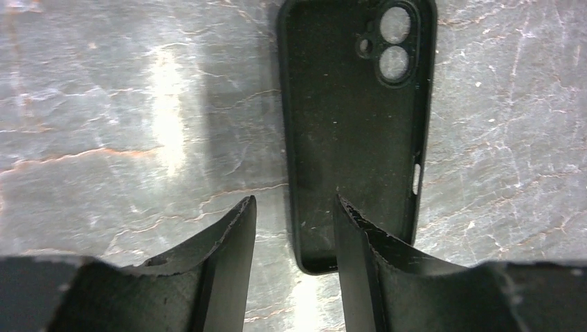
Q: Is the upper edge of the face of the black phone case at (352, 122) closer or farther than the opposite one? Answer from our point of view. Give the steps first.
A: Normal (right, down, forward): x=0.20, y=0.36, z=-0.91
Result: closer
